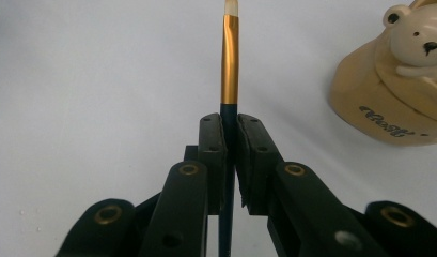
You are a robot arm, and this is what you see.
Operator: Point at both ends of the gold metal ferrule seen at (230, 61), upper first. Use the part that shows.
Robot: (231, 15) and (229, 103)
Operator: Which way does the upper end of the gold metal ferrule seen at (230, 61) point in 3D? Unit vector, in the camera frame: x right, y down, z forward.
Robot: x=0.01, y=-0.99, z=-0.16
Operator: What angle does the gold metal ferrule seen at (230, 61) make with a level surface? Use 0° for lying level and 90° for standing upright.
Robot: 23 deg
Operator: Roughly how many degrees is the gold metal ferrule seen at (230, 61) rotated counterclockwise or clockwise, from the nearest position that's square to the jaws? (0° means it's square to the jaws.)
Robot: 0 deg
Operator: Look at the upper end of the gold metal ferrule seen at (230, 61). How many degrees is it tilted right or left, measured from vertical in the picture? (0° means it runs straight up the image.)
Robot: 1 deg right
